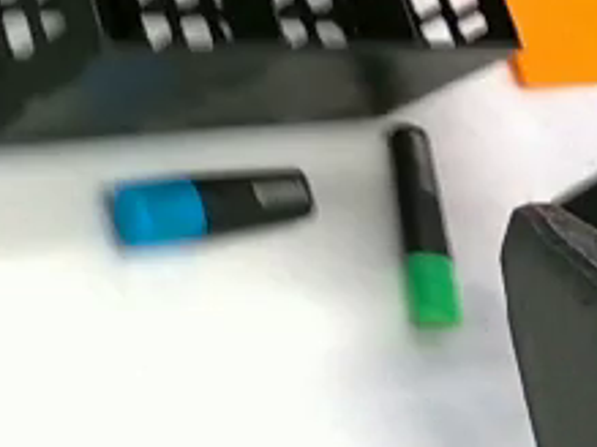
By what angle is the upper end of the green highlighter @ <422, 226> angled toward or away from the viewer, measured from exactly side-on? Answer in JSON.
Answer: {"direction": "away", "degrees": 18}
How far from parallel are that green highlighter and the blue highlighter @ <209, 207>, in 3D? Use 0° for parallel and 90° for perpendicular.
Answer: 74 deg
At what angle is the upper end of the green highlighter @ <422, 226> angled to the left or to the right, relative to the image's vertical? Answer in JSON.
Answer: {"direction": "left", "degrees": 9}
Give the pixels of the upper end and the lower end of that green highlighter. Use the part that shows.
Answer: <405, 124> and <439, 330>
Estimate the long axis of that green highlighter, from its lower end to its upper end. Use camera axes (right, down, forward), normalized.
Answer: x=-0.11, y=-0.94, z=0.32
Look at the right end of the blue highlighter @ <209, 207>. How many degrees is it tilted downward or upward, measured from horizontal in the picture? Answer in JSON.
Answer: {"direction": "up", "degrees": 8}
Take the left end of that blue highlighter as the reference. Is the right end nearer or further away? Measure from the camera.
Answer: further away
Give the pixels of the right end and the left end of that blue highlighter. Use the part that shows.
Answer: <311, 192> and <106, 222>
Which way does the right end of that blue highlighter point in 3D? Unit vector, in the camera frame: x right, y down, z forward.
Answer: x=0.67, y=-0.12, z=0.74
